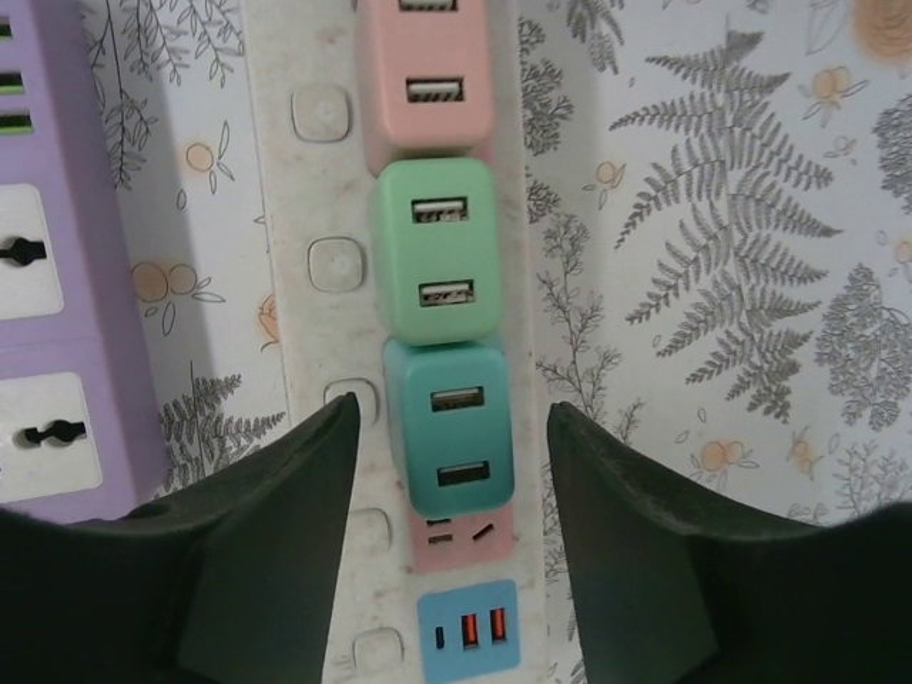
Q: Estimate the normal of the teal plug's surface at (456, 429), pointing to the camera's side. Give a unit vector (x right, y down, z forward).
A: (0.21, 0.14, -0.97)
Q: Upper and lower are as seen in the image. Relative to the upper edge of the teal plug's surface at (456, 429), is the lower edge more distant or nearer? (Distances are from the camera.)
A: more distant
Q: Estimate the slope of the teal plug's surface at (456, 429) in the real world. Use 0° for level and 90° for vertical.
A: 0°
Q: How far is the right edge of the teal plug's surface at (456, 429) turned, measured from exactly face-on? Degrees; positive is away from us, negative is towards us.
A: 13
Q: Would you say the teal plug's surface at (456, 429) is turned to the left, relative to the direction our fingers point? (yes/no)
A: no
